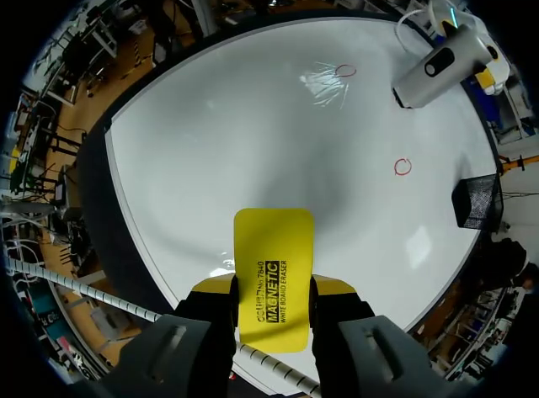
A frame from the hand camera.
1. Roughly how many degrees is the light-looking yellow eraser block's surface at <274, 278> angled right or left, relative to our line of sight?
0 degrees
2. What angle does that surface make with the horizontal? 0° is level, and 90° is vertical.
6 degrees
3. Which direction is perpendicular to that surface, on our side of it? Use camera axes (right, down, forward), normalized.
[-0.02, -0.15, -0.99]
